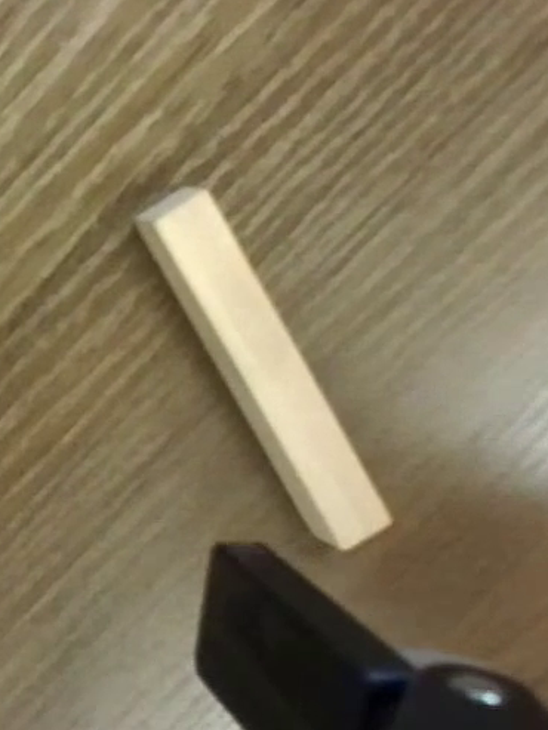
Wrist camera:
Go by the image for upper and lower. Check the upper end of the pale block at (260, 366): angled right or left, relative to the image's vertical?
left
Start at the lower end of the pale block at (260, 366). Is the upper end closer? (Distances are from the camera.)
yes
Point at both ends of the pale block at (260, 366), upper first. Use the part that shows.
(167, 196) and (357, 544)
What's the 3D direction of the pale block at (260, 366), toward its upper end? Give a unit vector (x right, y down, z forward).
[-0.41, -0.83, -0.38]
